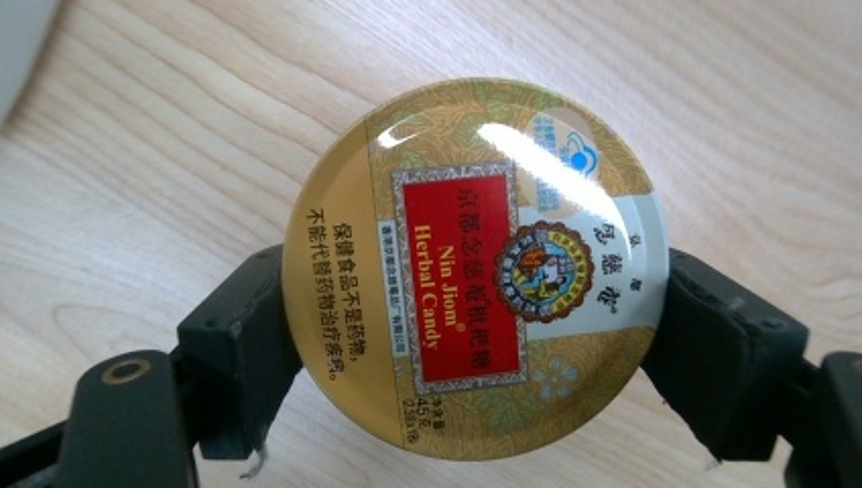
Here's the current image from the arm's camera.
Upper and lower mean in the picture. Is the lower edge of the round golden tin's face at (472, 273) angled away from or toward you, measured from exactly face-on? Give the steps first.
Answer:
Normal (right, down, forward): (0.06, 0.16, -0.98)
Result: Away from me
